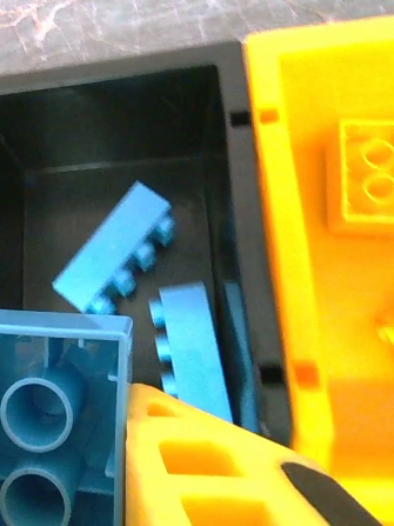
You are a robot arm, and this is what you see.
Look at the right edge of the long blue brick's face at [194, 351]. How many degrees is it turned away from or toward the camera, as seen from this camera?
away from the camera by 3°
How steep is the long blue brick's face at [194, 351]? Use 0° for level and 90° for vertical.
2°
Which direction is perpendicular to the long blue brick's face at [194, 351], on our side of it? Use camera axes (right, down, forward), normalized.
(0.06, -0.22, -0.97)
